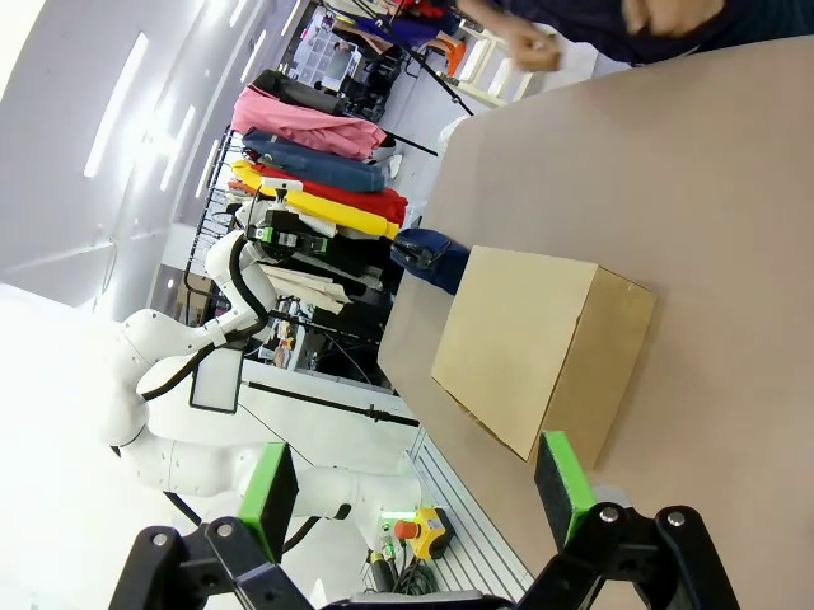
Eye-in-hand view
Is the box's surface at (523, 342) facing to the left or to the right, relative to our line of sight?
To the left
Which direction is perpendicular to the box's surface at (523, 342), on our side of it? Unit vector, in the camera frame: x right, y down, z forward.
(-0.90, -0.26, -0.33)
